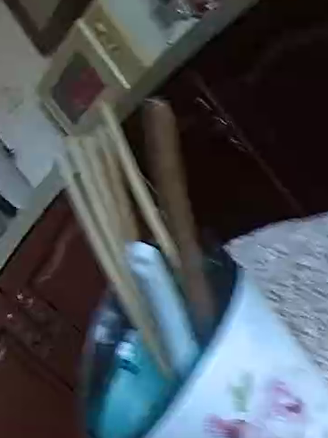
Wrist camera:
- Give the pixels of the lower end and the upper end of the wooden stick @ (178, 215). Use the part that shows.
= (212, 331) and (155, 97)
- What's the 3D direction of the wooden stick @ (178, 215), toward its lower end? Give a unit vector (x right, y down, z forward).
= [0.30, 0.91, 0.28]
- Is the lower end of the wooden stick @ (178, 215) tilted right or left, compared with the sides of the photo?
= right
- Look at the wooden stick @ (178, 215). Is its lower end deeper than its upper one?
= yes
